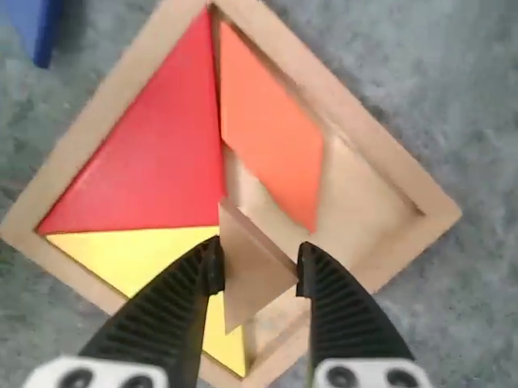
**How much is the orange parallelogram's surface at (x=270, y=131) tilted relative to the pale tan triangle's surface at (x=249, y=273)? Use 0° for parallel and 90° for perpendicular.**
16°

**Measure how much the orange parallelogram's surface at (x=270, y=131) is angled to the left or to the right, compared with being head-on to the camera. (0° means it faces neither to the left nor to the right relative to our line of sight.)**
1° to the right

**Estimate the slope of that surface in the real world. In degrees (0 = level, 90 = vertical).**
2°

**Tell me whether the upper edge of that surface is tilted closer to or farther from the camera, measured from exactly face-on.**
closer to the camera

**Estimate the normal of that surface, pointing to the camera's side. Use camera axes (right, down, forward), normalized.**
x=-0.01, y=0.33, z=-0.94

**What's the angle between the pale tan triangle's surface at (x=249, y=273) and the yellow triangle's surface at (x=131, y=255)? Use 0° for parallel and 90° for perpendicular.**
17°

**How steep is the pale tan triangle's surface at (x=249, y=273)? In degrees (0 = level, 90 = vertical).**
17°

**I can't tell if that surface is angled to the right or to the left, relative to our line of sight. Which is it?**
to the left

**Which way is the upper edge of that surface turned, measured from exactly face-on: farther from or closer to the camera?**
closer to the camera

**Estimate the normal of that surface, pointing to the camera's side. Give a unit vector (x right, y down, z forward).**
x=-0.28, y=0.32, z=-0.91

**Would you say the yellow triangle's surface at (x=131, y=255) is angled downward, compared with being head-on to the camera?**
yes

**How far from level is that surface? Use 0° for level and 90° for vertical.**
0°

